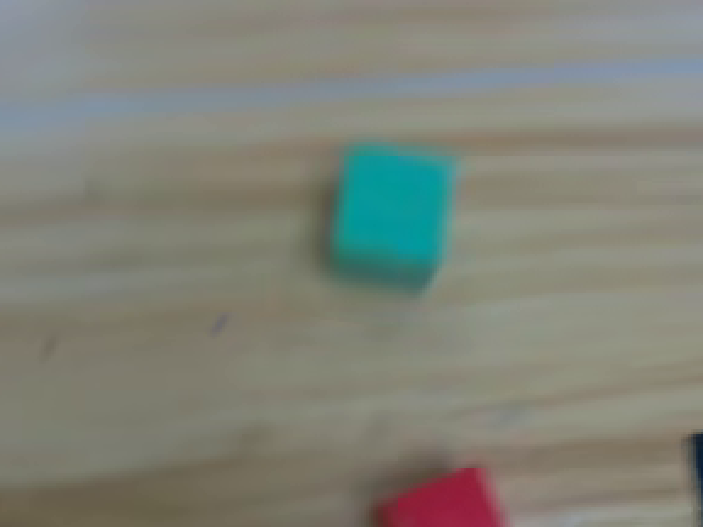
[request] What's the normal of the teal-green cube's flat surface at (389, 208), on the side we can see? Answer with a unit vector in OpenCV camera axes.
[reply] (0.05, -0.31, -0.95)
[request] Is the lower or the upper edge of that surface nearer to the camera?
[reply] The lower edge.
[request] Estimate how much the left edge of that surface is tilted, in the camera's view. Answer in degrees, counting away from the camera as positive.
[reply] -5
